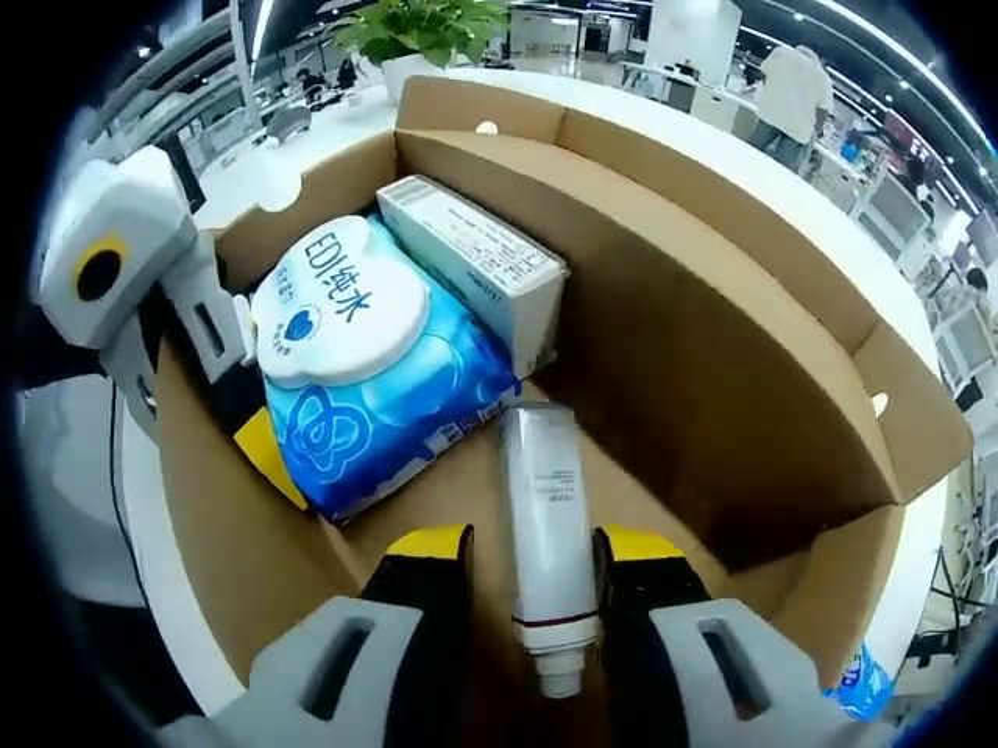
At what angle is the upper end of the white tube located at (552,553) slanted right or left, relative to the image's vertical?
Left by 5 degrees.

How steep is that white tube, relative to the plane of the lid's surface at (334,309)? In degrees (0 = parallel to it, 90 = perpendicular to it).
0 degrees.

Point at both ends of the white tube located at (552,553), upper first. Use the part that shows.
(539,404) and (563,697)

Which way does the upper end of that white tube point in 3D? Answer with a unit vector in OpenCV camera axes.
[-0.03, -0.86, 0.50]

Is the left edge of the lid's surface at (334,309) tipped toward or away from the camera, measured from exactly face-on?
Away.

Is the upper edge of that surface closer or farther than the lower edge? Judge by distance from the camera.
Farther.

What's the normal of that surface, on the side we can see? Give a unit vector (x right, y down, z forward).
[-0.08, -0.50, -0.86]

